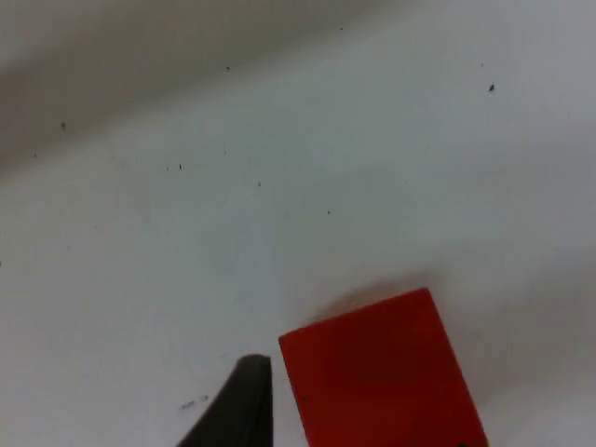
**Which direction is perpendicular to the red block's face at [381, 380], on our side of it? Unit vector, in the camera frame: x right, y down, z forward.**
x=-0.06, y=-0.26, z=-0.96

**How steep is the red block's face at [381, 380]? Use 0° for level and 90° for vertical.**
2 deg

